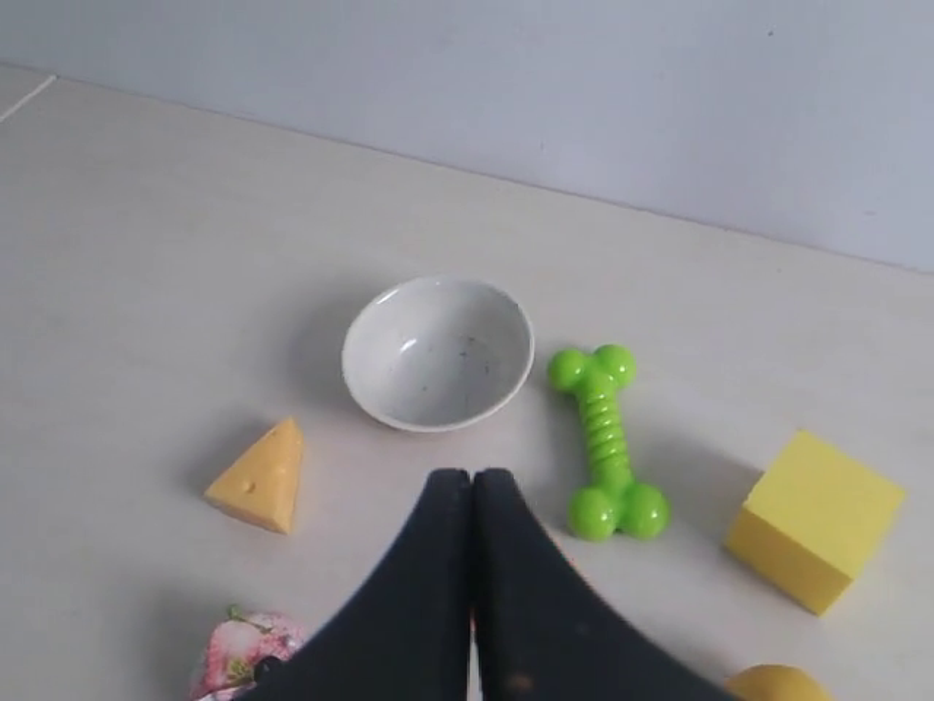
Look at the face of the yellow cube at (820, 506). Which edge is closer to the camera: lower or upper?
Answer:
Lower
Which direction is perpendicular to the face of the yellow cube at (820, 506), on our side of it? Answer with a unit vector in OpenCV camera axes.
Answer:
[-0.08, -0.61, -0.79]
